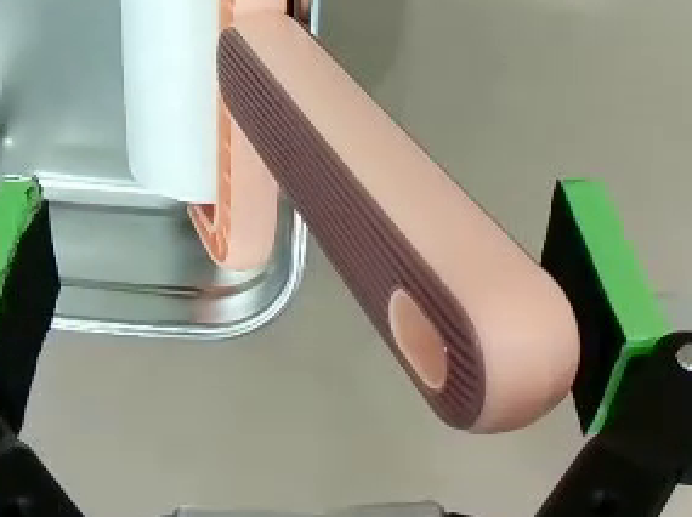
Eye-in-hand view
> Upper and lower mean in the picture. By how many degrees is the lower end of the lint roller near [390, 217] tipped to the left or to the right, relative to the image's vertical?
to the right by 39 degrees
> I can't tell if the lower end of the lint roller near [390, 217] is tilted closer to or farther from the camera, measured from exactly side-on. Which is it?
closer to the camera
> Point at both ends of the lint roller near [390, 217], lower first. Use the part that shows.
[549, 410] and [234, 21]
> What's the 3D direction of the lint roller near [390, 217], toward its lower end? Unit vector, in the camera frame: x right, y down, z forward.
x=0.39, y=0.57, z=-0.72
